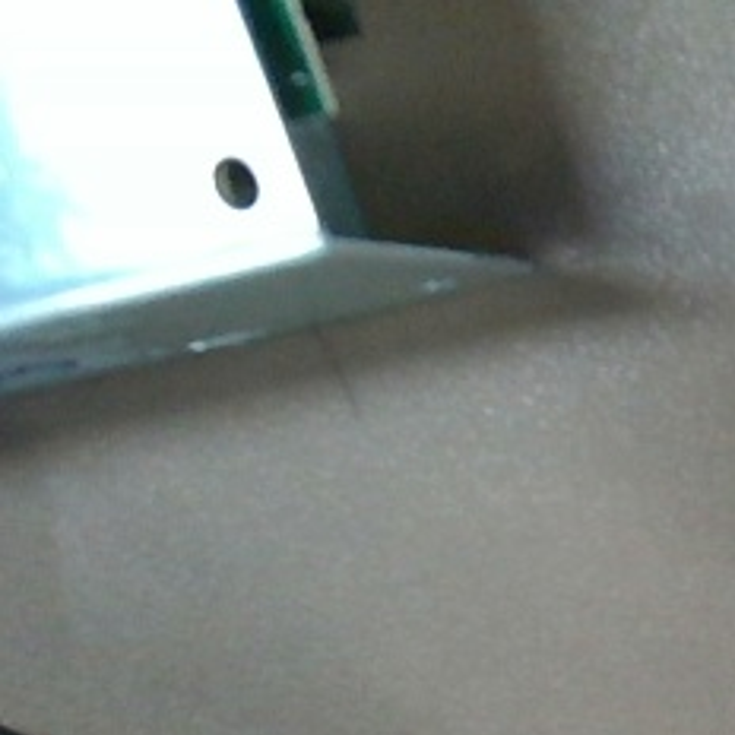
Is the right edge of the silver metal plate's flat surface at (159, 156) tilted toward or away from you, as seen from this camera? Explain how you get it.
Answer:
Normal (right, down, forward): (-0.45, 0.09, -0.89)
Result: Toward.
